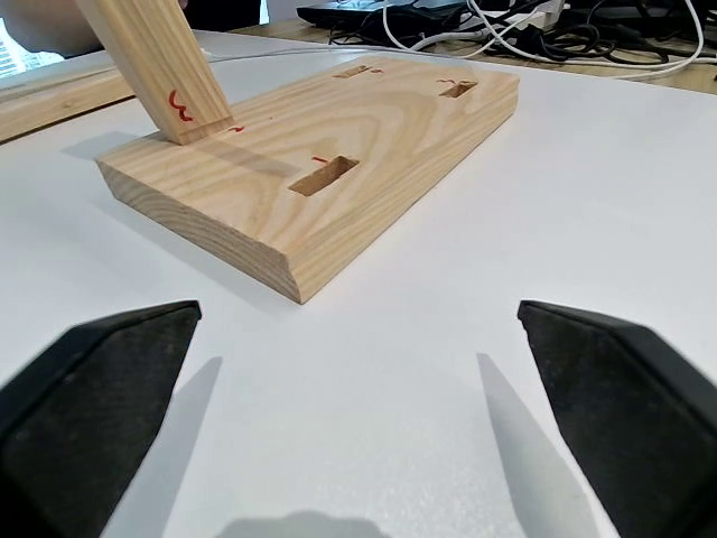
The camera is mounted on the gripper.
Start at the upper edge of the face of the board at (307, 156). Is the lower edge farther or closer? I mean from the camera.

Closer.

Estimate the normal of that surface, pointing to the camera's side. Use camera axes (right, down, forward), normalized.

[-0.04, -0.73, -0.68]

